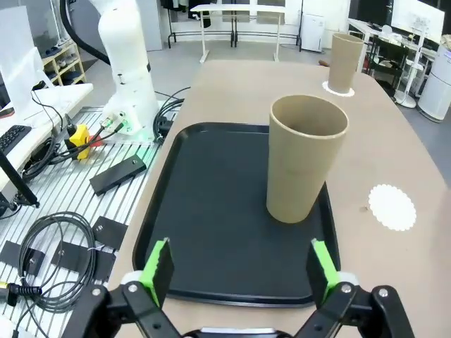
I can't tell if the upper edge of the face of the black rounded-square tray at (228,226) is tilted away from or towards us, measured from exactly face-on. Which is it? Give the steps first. Normal (right, down, forward): x=-0.03, y=-0.72, z=-0.70
Result: away from us
